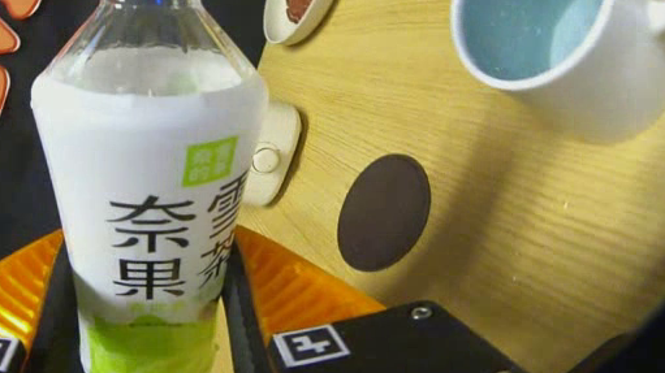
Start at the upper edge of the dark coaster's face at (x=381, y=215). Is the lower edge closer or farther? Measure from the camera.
Closer.
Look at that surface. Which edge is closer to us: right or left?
The right edge.
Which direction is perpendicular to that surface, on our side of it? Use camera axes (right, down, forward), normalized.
[-0.79, -0.25, -0.56]
